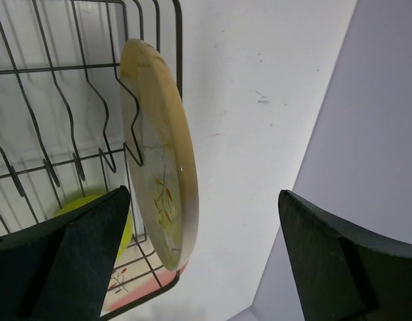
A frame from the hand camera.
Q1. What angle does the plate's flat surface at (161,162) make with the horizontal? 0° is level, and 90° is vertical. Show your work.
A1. Normal (right, down, forward): [-0.90, 0.17, -0.41]
Up: [0.50, 0.51, -0.70]
Result: 86°

